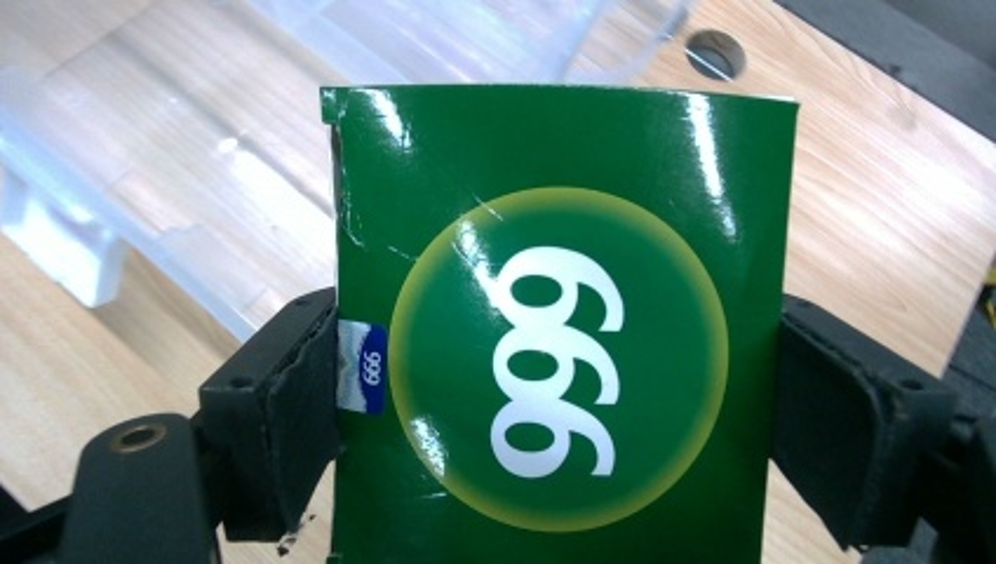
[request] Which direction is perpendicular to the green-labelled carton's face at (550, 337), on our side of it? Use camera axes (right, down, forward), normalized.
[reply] [-0.02, 0.11, -0.99]
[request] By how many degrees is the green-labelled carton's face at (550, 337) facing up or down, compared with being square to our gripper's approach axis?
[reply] up by 12°
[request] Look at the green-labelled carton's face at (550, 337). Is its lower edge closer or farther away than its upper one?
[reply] farther away
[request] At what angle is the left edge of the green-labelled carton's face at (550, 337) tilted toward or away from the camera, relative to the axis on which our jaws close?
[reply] away by 2°
